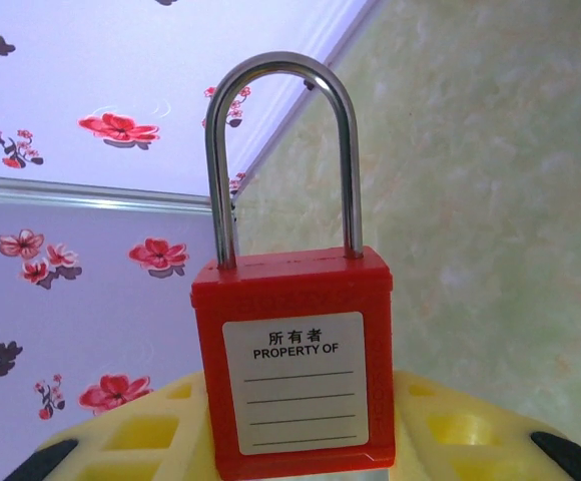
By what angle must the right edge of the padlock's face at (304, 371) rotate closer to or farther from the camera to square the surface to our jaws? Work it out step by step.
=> Normal (right, down, forward): (-0.01, 0.18, -0.98)
Line between the fingertips: (1.00, -0.03, -0.03)
Result: Turn it 1° closer to the camera
